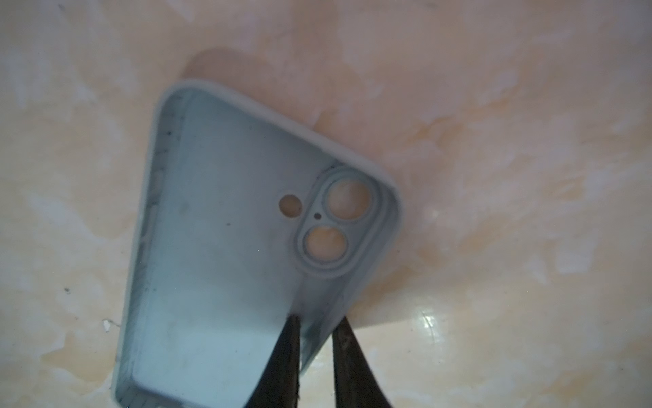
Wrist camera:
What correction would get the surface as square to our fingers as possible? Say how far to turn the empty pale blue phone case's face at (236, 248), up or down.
turn it 6° down

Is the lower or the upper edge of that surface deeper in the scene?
the lower edge

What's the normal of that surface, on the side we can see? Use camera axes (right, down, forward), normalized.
[-0.02, 0.40, -0.92]

